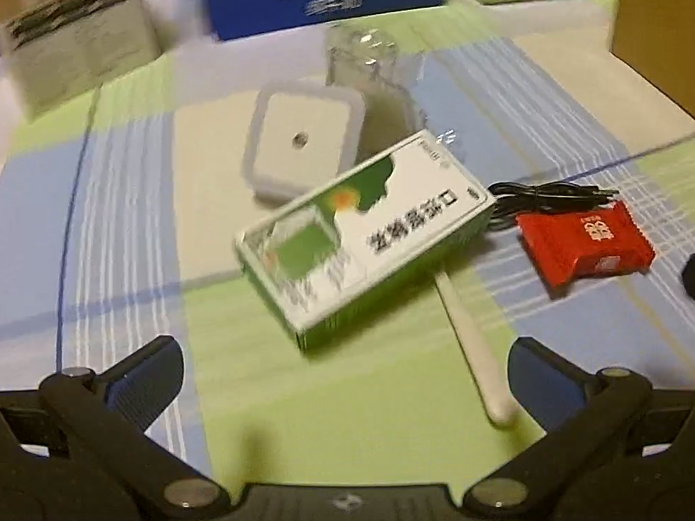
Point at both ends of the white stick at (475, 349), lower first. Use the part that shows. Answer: (511, 425) and (438, 272)
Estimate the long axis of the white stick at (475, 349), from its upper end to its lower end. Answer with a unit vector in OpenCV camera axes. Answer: x=0.25, y=0.72, z=-0.65
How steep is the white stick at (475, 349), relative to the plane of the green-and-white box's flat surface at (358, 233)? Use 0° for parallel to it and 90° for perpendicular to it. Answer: 15°.
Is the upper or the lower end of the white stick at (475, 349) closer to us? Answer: Lower.
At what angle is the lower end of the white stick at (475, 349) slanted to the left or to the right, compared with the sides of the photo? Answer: 26° right.
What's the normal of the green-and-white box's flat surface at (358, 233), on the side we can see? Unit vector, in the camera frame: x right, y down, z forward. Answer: x=0.02, y=-0.45, z=-0.89
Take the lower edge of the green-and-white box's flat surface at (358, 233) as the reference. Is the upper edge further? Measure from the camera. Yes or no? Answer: Yes.
